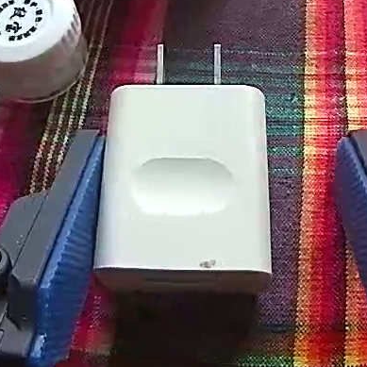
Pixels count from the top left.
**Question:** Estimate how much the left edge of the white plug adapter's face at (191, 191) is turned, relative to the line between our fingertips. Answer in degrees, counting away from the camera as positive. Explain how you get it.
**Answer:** Normal (right, down, forward): x=-0.07, y=-0.36, z=-0.93
Line between the fingertips: x=1.00, y=0.01, z=-0.05
Result: 1

